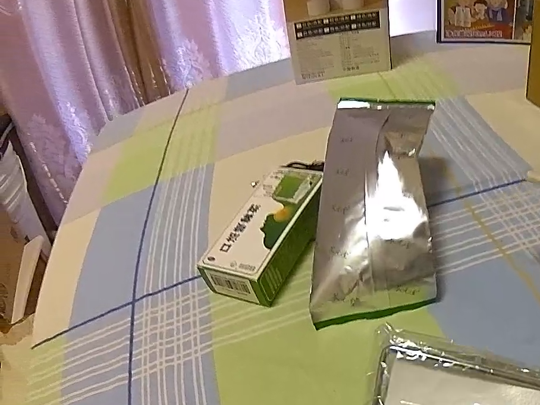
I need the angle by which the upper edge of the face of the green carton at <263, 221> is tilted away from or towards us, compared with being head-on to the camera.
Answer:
49 degrees away.
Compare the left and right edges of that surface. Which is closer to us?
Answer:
Right.
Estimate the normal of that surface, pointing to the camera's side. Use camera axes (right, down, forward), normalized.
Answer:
[-0.27, -0.75, -0.61]
